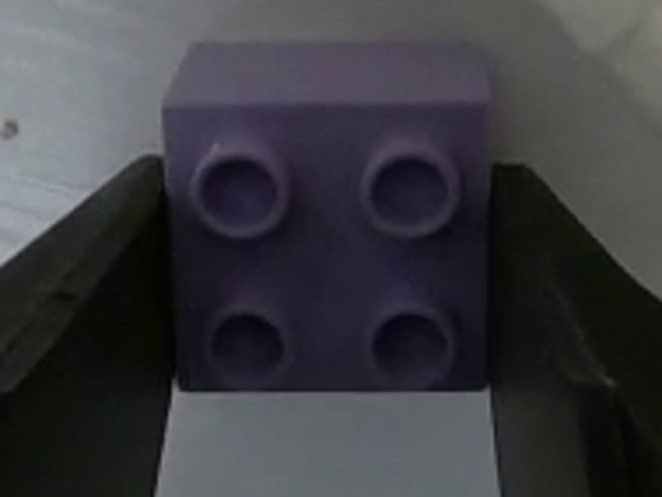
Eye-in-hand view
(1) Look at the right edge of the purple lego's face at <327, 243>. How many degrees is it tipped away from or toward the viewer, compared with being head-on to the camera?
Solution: toward the viewer by 3 degrees
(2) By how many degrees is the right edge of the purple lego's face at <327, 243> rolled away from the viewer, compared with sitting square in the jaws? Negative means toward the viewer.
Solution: 0
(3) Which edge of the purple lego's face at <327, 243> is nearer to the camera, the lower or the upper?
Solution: the upper edge
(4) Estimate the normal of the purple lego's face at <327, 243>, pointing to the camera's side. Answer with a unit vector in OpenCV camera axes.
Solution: x=-0.04, y=0.38, z=-0.92
